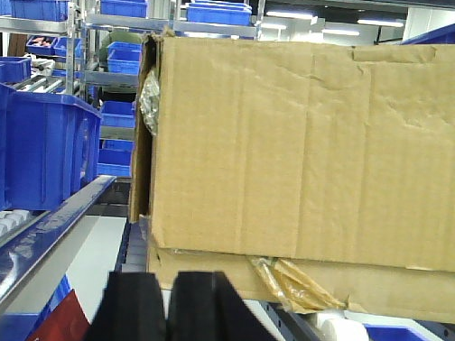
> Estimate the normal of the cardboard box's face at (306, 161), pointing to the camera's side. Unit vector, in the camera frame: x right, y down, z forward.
x=0.05, y=0.02, z=-1.00
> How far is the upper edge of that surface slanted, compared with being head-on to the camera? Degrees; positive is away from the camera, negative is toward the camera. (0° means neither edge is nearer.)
0
